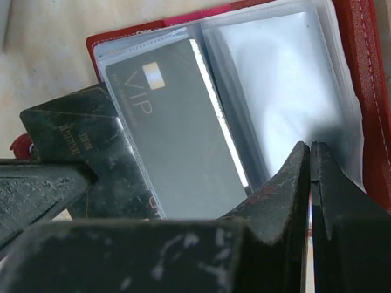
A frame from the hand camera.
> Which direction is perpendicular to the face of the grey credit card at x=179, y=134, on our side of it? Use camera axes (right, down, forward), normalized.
x=-0.53, y=0.38, z=-0.76
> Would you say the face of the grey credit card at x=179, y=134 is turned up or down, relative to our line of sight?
Down
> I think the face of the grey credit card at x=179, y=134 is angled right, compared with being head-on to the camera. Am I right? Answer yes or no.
No
